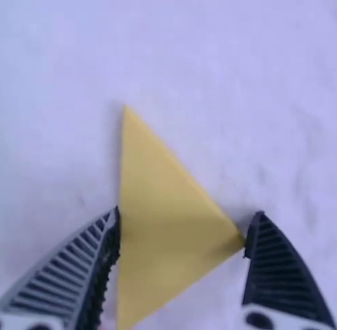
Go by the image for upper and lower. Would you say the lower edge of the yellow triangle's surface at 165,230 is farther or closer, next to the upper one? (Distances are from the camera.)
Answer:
Farther
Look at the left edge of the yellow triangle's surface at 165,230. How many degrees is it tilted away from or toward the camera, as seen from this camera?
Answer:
5 deg away from the camera
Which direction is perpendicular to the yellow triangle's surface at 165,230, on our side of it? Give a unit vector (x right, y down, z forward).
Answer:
x=-0.06, y=0.27, z=-0.96
